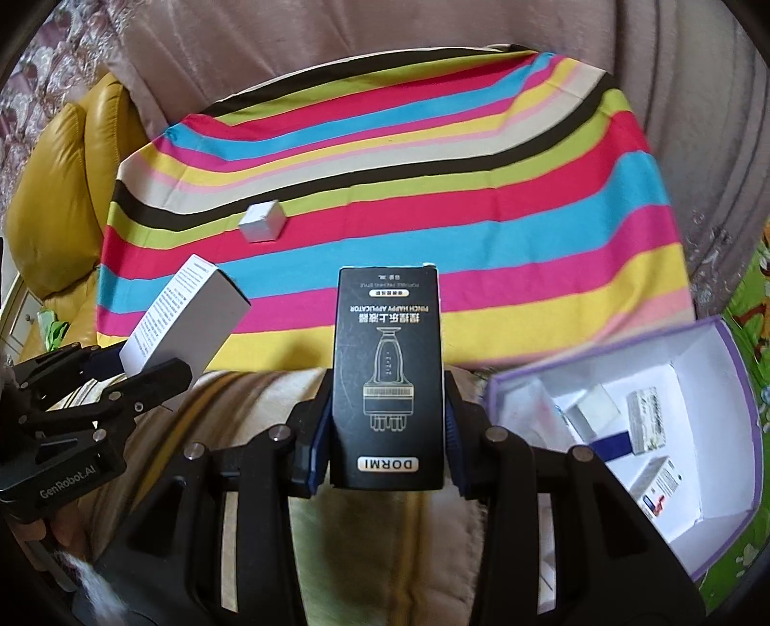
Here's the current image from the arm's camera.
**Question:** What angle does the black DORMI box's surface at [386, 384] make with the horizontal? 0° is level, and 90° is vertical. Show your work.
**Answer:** Normal (right, down, forward): [-0.05, -0.34, -0.94]
Up: [-0.18, -0.54, -0.82]
Result: 15 degrees.

